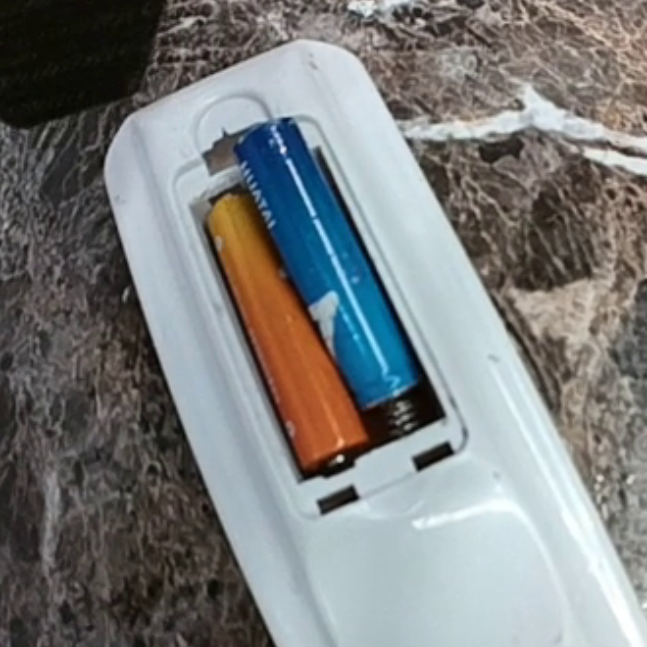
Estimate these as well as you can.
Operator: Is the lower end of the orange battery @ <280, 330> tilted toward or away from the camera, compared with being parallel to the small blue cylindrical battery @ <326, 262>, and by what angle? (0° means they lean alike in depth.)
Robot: 8° toward the camera.
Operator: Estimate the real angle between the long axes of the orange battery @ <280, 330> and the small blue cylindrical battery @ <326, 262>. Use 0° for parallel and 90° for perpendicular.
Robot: 8°.
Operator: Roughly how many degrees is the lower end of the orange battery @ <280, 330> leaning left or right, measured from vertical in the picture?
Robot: 24° right.
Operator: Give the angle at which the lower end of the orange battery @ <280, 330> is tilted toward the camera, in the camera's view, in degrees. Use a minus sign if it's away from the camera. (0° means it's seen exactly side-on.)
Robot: 23
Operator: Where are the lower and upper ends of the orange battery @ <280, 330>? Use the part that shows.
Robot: <342, 463> and <222, 196>
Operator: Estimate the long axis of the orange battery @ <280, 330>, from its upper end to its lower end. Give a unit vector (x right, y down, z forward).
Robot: [0.41, 0.84, -0.36]
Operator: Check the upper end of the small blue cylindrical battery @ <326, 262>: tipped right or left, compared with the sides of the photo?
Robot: Left.
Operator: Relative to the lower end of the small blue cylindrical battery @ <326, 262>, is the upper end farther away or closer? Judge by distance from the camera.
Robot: Farther away.
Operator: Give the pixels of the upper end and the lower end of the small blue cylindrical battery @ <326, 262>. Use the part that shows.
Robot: <260, 125> and <394, 399>
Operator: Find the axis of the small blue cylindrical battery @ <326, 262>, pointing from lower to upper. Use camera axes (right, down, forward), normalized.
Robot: [-0.43, -0.87, 0.23]
